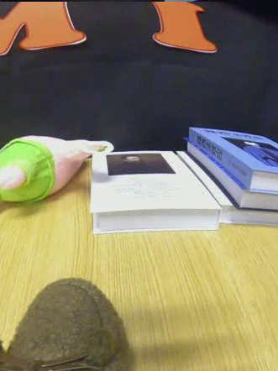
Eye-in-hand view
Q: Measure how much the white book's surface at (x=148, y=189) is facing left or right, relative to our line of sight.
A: 4° right
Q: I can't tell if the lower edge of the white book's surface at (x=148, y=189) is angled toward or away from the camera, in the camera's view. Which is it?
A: toward the camera
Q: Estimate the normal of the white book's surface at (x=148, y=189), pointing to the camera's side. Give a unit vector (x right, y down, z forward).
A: (0.01, -0.89, -0.45)
